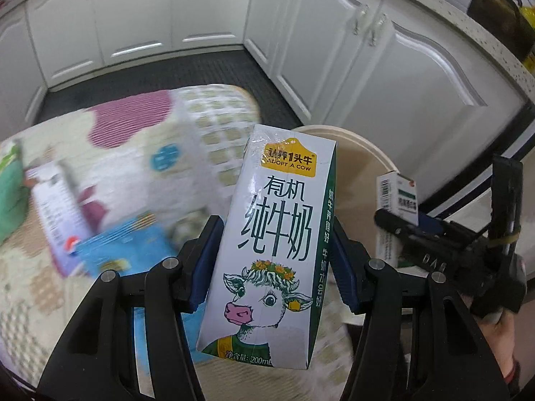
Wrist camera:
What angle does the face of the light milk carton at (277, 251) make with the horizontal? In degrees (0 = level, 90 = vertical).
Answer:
9 degrees
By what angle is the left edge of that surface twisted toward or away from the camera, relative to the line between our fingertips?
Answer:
toward the camera by 3 degrees
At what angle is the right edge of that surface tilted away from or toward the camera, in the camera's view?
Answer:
away from the camera by 6 degrees
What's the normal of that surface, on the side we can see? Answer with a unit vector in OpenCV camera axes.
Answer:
[0.05, -0.35, -0.94]
